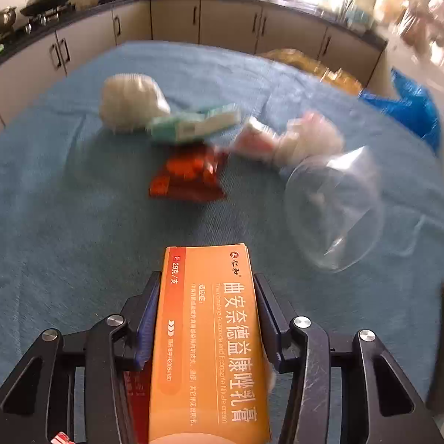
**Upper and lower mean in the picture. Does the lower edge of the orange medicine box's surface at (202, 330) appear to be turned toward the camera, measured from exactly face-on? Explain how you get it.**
Normal (right, down, forward): (0.03, -0.74, -0.67)
Result: Yes

